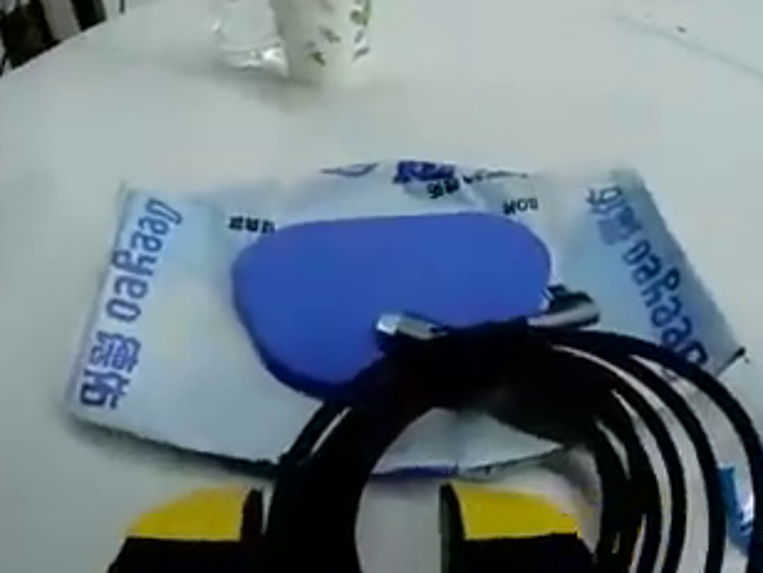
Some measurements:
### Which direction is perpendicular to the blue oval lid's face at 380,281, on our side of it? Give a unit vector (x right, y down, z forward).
x=-0.05, y=-0.66, z=-0.75

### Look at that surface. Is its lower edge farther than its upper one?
No.

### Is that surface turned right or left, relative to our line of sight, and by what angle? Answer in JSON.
{"direction": "left", "degrees": 4}

